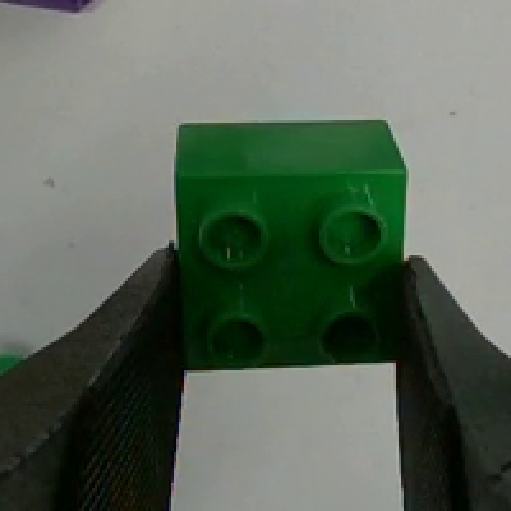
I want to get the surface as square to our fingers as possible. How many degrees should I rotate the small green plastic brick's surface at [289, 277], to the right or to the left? turn it 8 degrees to the left
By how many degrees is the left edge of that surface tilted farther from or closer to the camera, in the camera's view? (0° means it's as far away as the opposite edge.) 5 degrees closer to the camera
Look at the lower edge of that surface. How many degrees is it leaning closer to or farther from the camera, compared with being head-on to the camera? 25 degrees farther from the camera
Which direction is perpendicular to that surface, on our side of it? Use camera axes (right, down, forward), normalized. (0.04, 0.41, -0.91)
